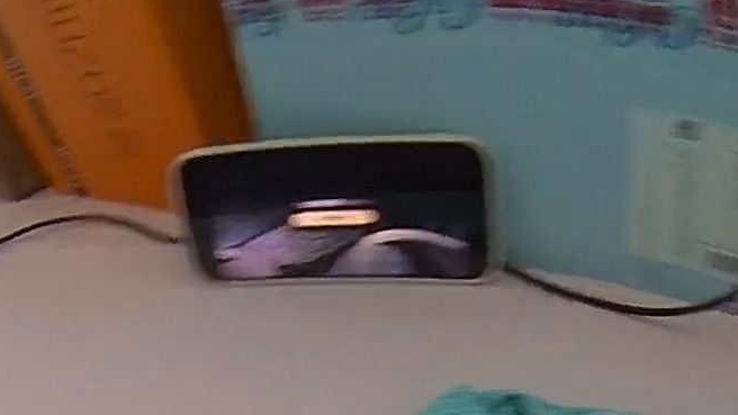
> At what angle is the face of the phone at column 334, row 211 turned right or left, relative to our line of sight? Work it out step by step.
Normal (right, down, forward): (-0.18, 0.30, -0.94)
Result: Left by 13°.
